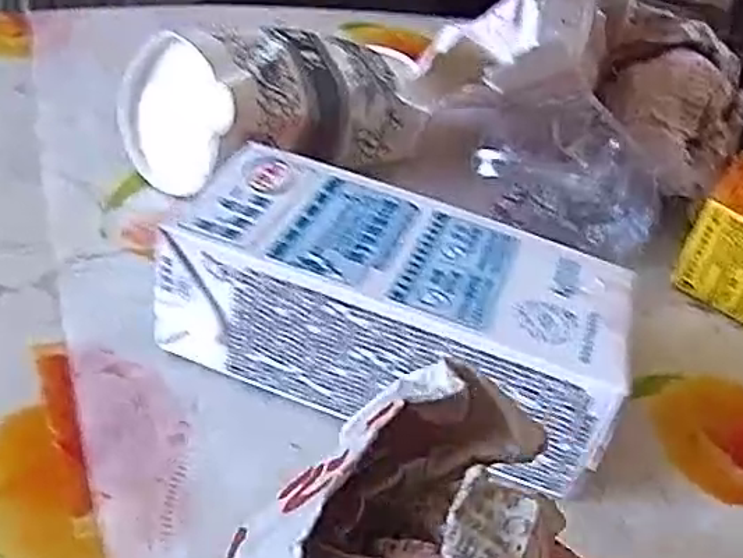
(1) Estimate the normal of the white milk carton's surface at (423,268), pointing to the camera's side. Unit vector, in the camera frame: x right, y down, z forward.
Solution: (0.17, -0.79, -0.59)
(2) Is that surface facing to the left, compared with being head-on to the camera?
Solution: No.
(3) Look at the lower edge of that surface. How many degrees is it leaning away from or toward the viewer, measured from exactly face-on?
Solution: Toward the viewer by 54°.
